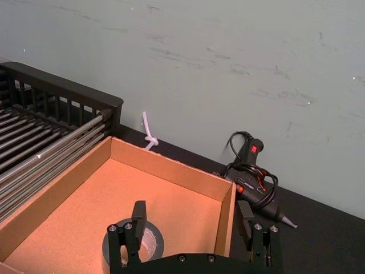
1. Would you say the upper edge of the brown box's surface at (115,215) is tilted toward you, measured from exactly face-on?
no
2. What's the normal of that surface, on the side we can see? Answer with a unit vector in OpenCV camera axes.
x=0.23, y=-0.84, z=-0.50
